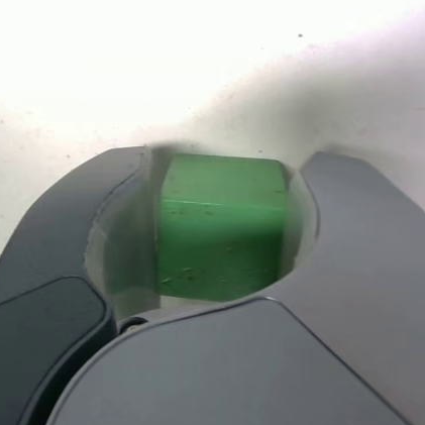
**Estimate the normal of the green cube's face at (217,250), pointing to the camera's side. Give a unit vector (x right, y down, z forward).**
x=-0.07, y=0.39, z=-0.92

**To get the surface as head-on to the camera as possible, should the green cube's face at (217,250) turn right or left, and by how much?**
Turn it 4 degrees right

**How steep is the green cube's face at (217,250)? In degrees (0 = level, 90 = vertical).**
6 degrees

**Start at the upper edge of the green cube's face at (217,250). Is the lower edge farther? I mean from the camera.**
Yes

